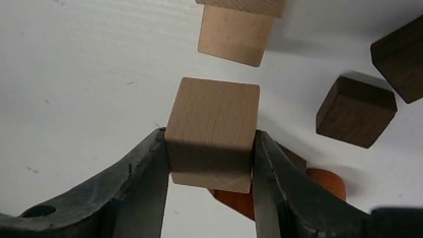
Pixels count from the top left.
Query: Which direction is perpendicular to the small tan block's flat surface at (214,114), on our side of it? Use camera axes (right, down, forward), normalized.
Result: x=-0.02, y=-0.64, z=-0.77
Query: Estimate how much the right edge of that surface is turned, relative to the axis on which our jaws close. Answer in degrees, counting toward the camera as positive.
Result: -1
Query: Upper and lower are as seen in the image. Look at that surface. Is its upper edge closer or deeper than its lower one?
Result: deeper
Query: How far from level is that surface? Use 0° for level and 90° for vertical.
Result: 84 deg
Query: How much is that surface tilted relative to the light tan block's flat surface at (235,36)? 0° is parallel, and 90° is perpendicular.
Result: 85 deg
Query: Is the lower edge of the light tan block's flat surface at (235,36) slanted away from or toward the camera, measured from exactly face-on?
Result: away
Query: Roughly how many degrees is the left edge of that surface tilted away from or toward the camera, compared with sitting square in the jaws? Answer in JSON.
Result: {"direction": "away", "degrees": 11}
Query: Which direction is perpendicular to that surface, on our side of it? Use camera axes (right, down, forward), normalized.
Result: x=-0.22, y=0.70, z=-0.67
